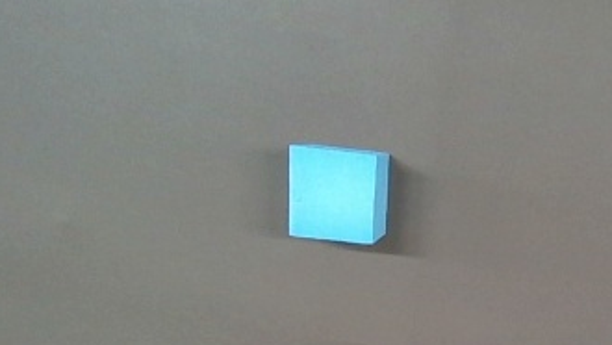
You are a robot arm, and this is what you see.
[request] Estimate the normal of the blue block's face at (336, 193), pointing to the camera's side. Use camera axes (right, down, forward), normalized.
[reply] x=-0.23, y=0.04, z=-0.97
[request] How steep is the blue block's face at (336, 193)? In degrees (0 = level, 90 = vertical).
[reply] 2 deg
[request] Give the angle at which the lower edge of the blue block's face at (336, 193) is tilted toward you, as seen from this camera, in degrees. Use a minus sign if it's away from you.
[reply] -4
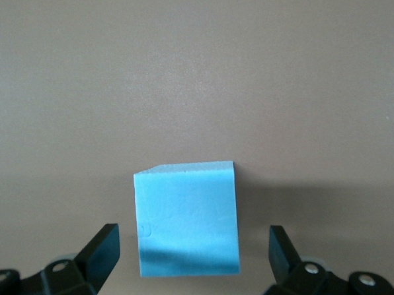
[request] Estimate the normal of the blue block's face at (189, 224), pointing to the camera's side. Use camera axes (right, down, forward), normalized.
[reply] x=-0.14, y=0.00, z=-0.99
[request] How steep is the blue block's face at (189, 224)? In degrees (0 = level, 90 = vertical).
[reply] 1 deg
